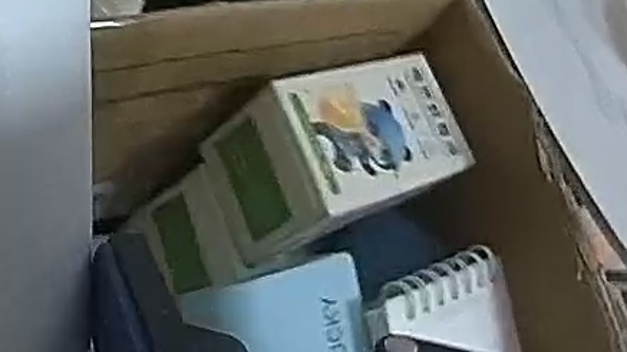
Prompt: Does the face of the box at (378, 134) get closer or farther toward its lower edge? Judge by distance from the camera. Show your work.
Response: Normal (right, down, forward): (0.61, -0.39, -0.69)
Result: Closer.

